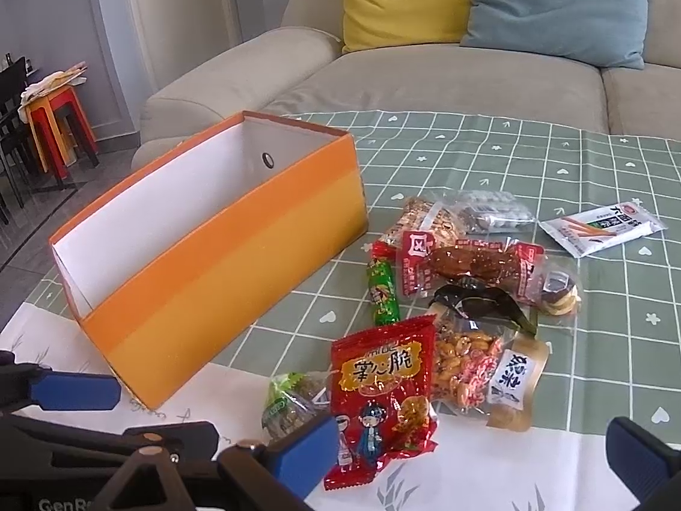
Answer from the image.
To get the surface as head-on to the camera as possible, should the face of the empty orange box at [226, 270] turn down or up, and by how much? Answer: turn it 23 deg up
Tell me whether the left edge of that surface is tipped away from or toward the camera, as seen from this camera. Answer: toward
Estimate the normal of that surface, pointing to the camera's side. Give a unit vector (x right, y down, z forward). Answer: x=0.67, y=0.33, z=-0.67
